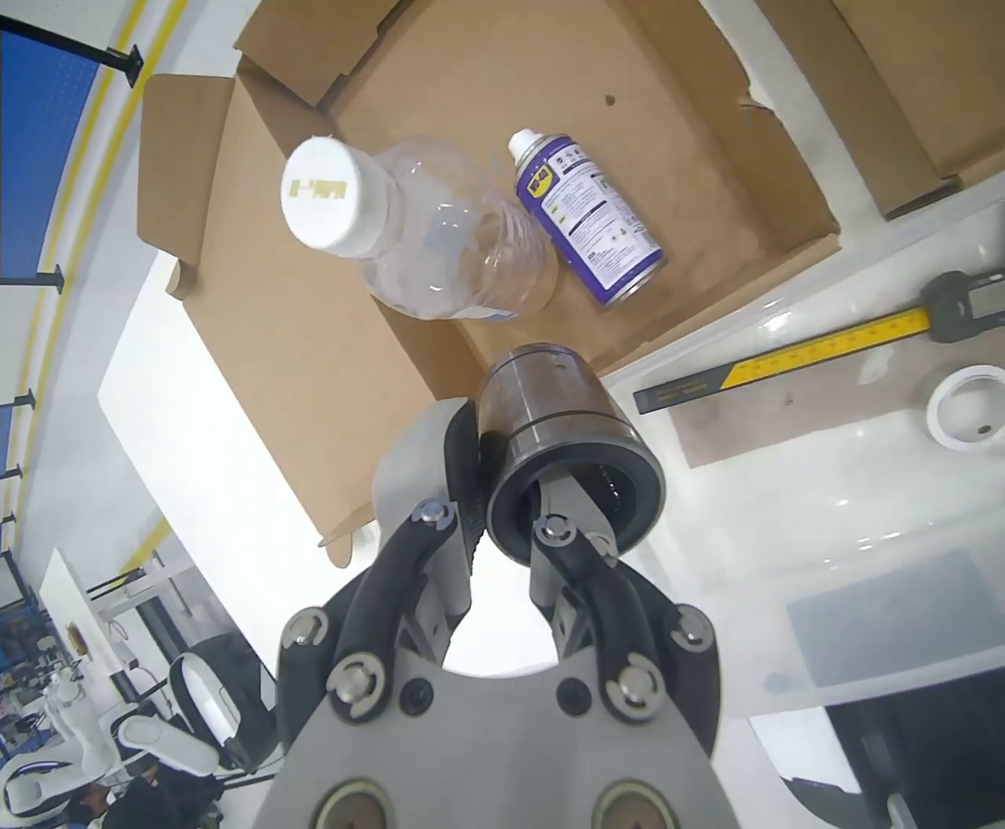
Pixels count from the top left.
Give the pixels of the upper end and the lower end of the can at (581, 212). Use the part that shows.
(515, 132) and (641, 286)
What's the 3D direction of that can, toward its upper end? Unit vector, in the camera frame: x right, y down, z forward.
x=-0.61, y=-0.79, z=0.03
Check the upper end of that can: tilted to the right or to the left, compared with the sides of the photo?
to the left
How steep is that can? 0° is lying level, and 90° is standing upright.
1 degree
